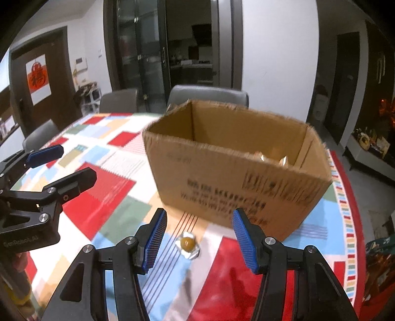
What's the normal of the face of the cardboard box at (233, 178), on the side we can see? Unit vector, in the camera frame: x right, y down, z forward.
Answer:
(-0.43, 0.59, -0.69)
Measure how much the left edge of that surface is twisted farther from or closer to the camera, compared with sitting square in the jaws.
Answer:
farther by 25 degrees
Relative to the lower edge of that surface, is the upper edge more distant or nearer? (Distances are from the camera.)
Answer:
nearer
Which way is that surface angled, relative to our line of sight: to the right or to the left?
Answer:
left
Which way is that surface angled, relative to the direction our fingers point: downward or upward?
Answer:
down
